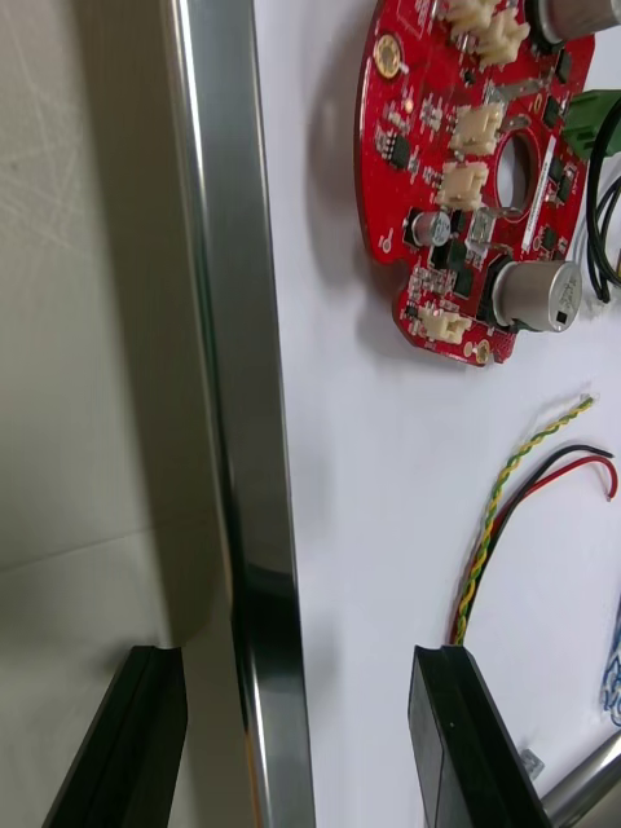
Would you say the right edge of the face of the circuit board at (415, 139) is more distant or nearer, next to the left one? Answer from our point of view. more distant
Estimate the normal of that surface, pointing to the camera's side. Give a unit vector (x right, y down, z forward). x=0.64, y=0.25, z=-0.73
